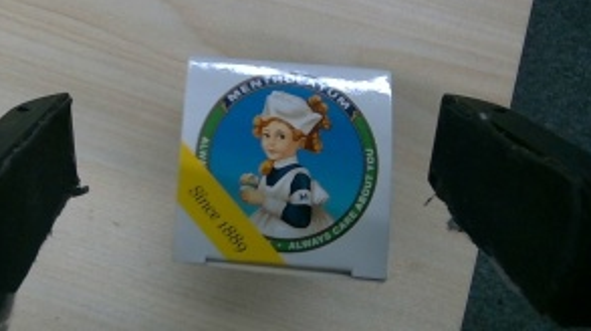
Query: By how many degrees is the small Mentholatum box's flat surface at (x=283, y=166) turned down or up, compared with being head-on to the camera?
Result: 2 deg down
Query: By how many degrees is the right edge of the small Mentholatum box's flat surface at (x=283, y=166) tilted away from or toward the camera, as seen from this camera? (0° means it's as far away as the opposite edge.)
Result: 6 deg away from the camera
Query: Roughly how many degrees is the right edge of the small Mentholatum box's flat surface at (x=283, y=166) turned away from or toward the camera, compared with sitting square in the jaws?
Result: 3 deg toward the camera
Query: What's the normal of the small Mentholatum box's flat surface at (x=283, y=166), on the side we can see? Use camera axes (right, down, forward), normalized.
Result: (0.13, 0.02, -0.99)
